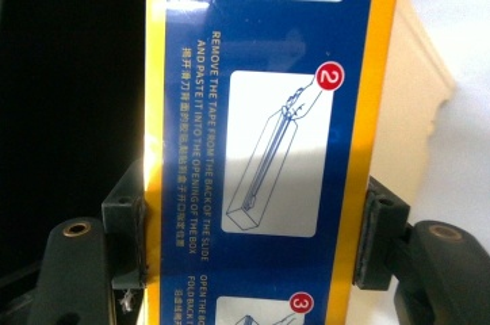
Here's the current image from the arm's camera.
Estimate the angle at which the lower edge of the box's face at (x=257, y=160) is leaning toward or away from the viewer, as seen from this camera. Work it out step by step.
Normal (right, down, forward): x=0.07, y=0.18, z=-0.98
Result: 10° away

